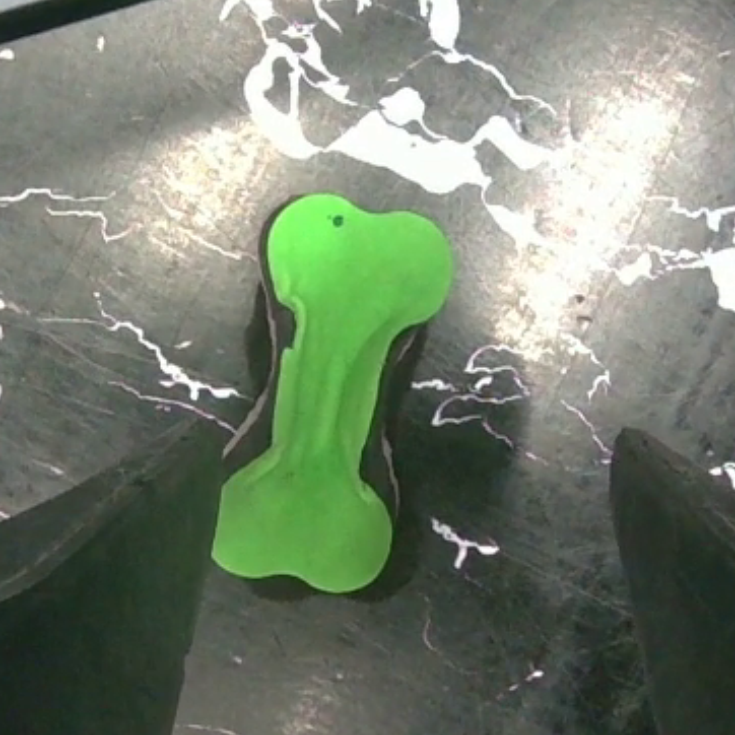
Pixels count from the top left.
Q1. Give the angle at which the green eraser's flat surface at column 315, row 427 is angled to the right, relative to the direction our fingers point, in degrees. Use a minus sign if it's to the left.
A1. 3

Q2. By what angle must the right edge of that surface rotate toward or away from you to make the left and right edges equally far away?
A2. Turn it away from me by 4°

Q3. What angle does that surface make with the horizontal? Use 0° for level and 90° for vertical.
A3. 8°

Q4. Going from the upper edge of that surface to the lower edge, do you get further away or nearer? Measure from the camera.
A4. Further away

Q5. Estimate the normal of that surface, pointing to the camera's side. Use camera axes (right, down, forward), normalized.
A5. [-0.01, 0.28, -0.96]

